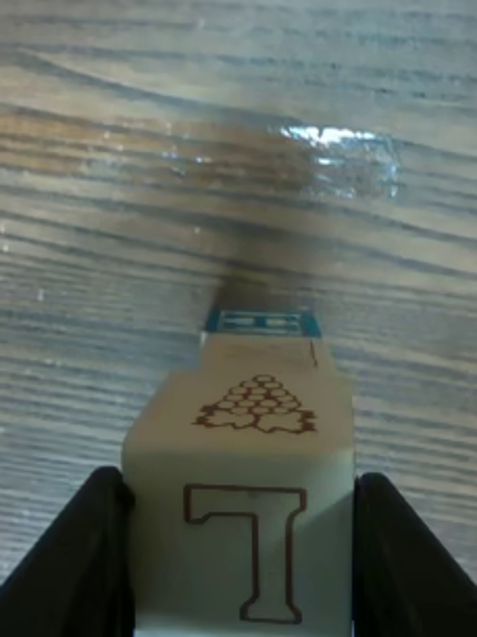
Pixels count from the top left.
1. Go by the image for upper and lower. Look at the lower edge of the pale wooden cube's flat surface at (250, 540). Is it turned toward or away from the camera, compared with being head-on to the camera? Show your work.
Normal (right, down, forward): [-0.10, 0.09, -0.99]
Result: Away
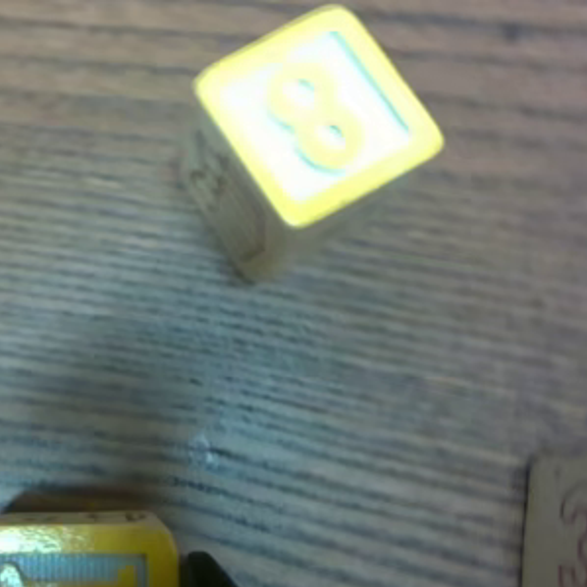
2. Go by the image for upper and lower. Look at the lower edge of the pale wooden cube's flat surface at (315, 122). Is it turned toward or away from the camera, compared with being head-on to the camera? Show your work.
Normal (right, down, forward): [0.22, -0.24, -0.95]
Result: Toward
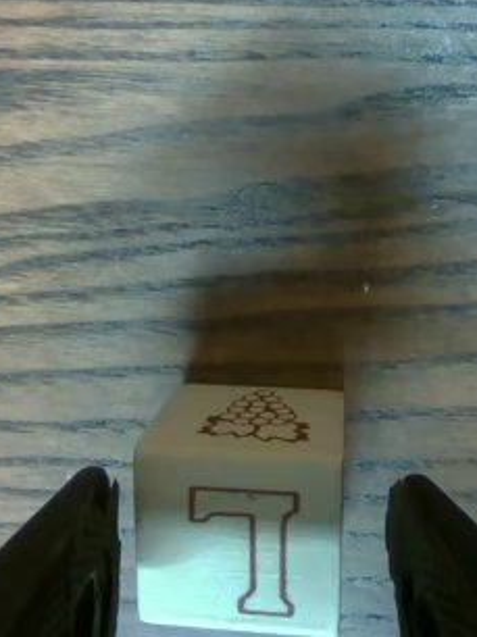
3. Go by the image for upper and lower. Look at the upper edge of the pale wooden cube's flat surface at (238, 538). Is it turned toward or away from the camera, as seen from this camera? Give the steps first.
Normal (right, down, forward): [-0.14, 0.20, -0.97]
Result: Toward
